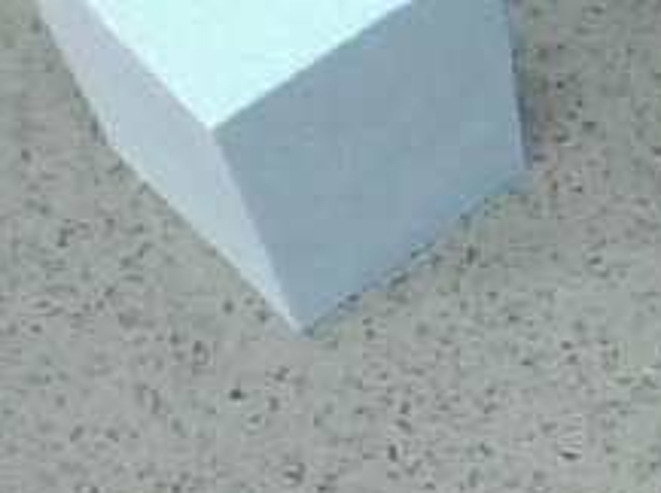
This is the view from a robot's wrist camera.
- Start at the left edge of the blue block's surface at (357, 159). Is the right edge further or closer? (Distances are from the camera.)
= Further.
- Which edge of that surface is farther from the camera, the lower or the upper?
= The lower edge.
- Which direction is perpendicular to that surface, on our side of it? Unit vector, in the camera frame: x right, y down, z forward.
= [0.60, 0.59, -0.54]
